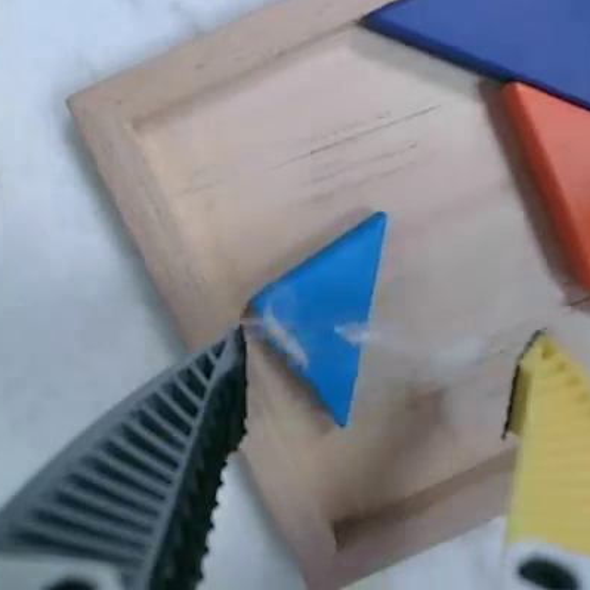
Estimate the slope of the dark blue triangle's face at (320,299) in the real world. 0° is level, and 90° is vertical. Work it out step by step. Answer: Normal (right, down, forward): x=0.09, y=0.24, z=-0.97
Up: x=0.05, y=0.17, z=-0.98
Result: 5 degrees
